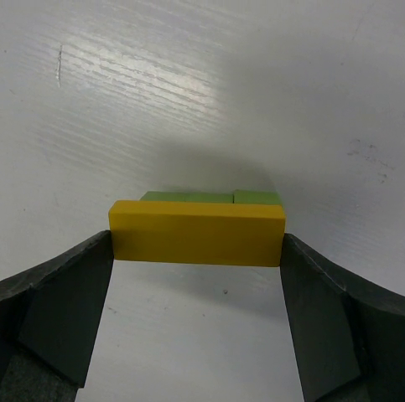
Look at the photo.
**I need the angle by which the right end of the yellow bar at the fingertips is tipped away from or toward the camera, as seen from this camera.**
toward by 7°

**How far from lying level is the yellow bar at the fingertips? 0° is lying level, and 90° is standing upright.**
1°

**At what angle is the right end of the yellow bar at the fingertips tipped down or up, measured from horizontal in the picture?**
0°

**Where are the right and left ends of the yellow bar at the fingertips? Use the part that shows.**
column 284, row 234 and column 108, row 233

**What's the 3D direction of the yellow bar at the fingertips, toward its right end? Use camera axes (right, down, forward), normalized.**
x=1.00, y=-0.01, z=-0.09

